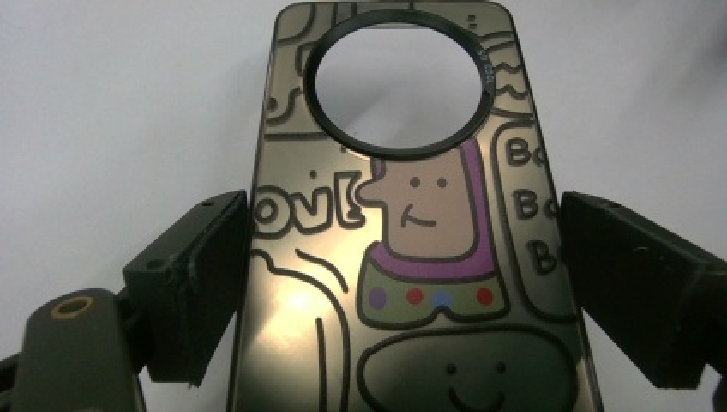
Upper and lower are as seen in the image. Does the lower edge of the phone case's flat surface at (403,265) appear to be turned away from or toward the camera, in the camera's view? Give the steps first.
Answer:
Normal (right, down, forward): x=-0.01, y=-0.40, z=-0.92
Result: Toward
